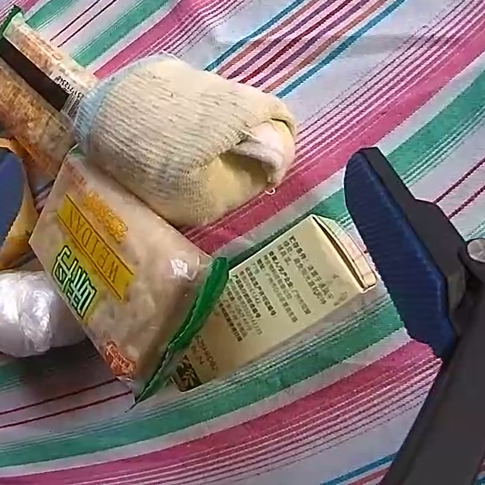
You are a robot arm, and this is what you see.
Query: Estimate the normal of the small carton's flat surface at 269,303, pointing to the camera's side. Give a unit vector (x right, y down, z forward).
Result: [-0.37, -0.03, -0.93]
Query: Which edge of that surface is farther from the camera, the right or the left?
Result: left
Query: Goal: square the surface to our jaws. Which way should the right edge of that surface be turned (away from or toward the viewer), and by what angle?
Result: turn it 29° away from the viewer
